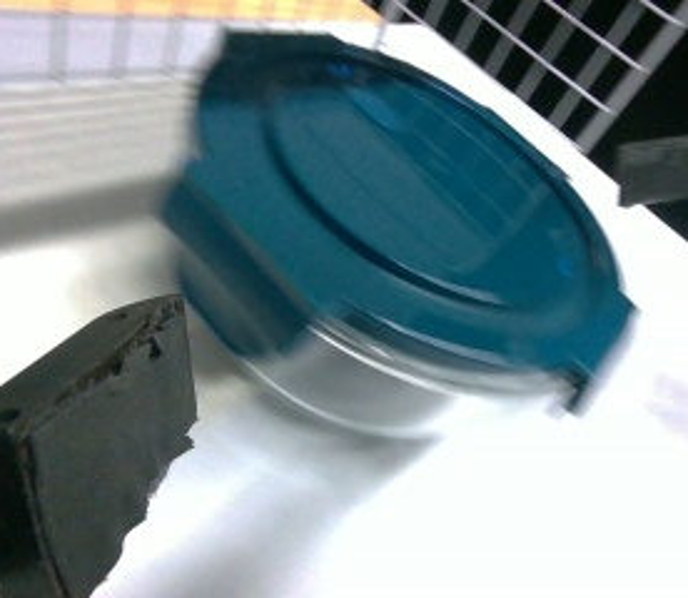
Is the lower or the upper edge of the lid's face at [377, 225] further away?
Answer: The upper edge
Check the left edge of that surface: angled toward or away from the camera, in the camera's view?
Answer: Toward the camera
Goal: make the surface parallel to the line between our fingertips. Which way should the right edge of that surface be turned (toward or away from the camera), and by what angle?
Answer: Turn it 27 degrees toward the camera
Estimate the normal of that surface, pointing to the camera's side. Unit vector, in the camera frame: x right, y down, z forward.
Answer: x=0.38, y=-0.61, z=-0.70
